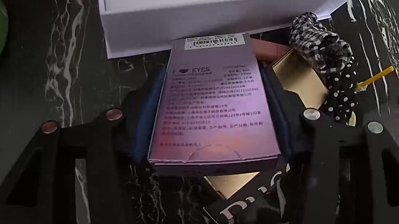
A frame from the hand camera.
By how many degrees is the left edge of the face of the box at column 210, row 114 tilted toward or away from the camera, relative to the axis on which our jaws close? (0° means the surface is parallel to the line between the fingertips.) Away by 5°
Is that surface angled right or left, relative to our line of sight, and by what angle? Left by 5°
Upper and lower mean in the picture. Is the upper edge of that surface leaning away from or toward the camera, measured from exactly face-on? Away
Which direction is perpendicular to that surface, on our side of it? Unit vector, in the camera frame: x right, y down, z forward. (-0.10, -0.64, -0.76)
